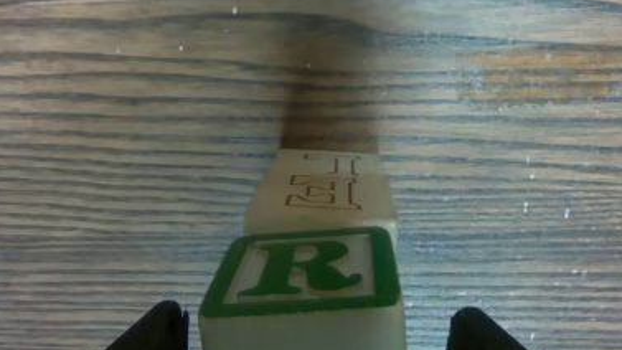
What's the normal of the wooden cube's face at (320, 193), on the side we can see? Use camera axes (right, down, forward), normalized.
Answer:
(0.03, -0.97, -0.25)
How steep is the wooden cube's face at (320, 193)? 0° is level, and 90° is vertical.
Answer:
88 deg
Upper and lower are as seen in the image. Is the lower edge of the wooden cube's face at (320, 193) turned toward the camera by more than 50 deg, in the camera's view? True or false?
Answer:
true
